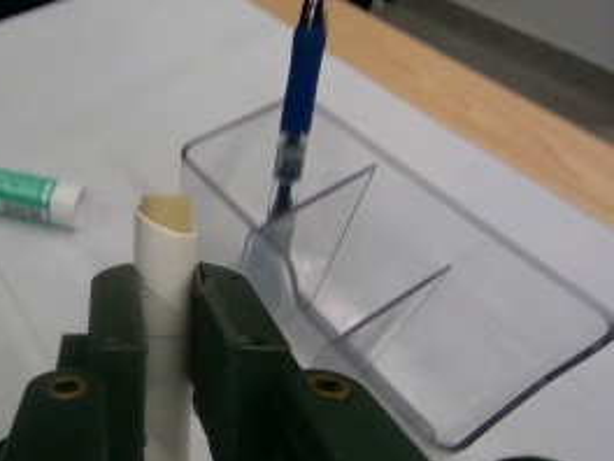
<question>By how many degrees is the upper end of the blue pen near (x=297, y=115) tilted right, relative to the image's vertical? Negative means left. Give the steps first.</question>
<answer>Ends: upper (x=316, y=1); lower (x=280, y=216)
Result: 9</answer>
